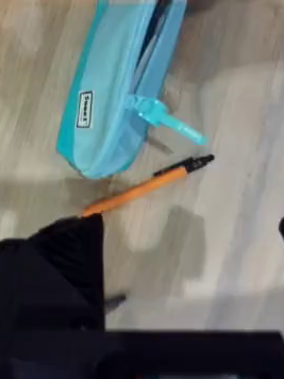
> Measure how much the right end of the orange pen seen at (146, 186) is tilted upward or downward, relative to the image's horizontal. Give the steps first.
Ends: right (213, 154); left (81, 217)
Result: upward by 26 deg
